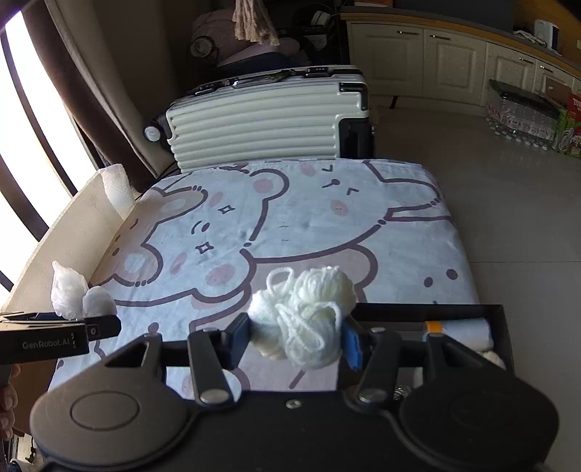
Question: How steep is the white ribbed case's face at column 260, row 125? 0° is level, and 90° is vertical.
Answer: 88 deg

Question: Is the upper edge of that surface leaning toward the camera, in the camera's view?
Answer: Yes

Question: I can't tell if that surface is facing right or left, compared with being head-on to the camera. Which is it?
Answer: Left

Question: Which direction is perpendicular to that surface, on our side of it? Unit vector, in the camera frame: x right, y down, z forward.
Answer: (-0.12, 0.72, -0.69)

